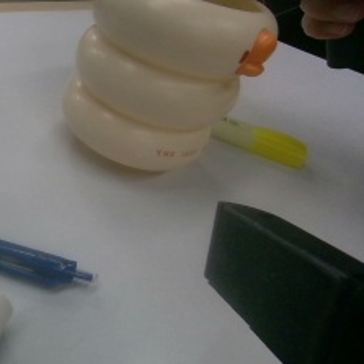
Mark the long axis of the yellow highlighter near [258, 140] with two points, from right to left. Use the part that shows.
[307, 158] and [215, 124]
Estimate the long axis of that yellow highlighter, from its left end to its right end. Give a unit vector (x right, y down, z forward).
[0.90, 0.41, 0.16]
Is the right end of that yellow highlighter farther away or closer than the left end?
Farther away.
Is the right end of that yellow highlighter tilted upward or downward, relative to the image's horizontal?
Down.
